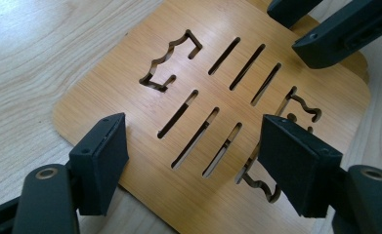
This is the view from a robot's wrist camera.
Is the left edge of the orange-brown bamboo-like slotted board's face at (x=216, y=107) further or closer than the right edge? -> closer
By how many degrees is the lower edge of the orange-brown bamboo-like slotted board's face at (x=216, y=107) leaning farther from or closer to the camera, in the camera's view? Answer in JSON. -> {"direction": "closer", "degrees": 23}
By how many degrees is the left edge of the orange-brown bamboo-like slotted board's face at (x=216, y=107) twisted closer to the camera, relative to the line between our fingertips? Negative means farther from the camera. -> 9
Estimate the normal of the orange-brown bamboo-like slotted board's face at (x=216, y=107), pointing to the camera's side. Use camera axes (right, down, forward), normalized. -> x=0.22, y=-0.33, z=-0.92
